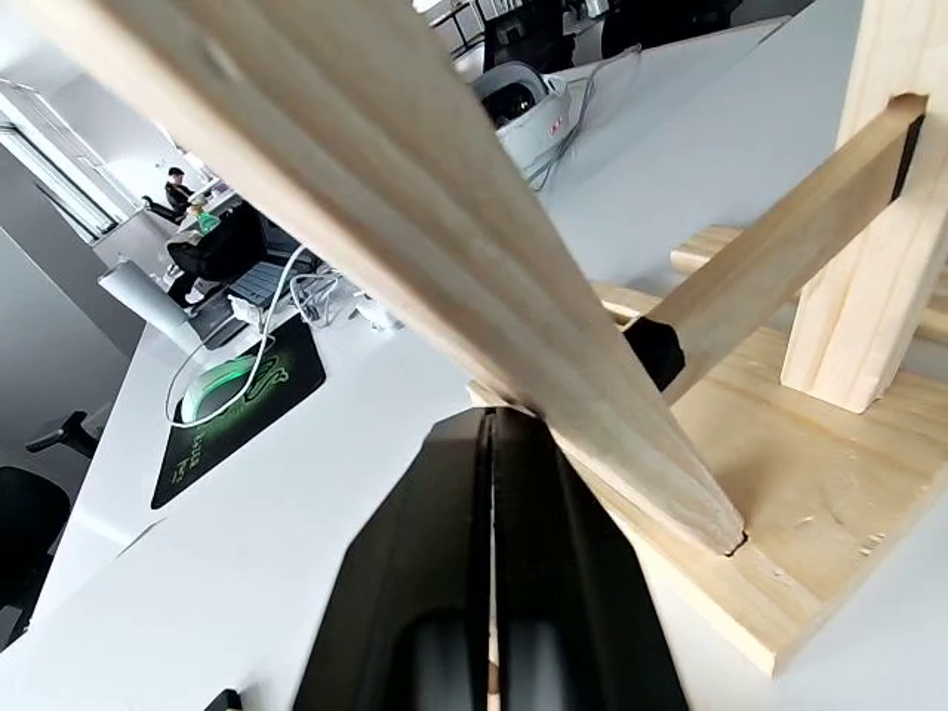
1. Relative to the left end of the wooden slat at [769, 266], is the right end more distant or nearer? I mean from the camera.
More distant.
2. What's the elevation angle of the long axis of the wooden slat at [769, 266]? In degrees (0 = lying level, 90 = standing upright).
3°.
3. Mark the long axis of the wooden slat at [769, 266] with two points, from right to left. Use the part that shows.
[930, 103] and [648, 383]
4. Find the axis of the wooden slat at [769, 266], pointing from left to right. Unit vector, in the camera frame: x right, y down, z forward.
(0.73, -0.67, 0.12)
